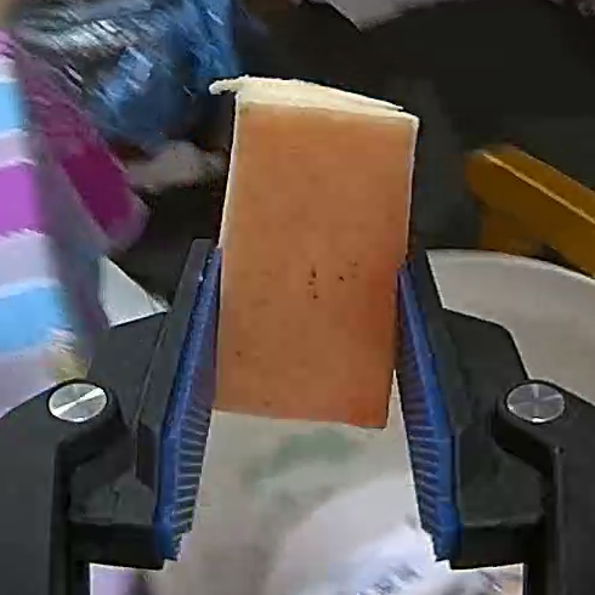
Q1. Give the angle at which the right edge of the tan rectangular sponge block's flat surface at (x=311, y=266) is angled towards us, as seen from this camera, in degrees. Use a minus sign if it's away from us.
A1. -2

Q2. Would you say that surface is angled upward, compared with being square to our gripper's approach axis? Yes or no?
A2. yes

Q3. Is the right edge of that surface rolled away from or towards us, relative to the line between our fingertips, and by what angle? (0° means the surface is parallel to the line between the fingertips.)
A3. 2° away

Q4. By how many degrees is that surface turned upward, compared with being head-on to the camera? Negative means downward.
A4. -8

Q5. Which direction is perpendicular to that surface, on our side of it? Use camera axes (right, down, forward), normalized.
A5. x=0.02, y=0.17, z=-0.98

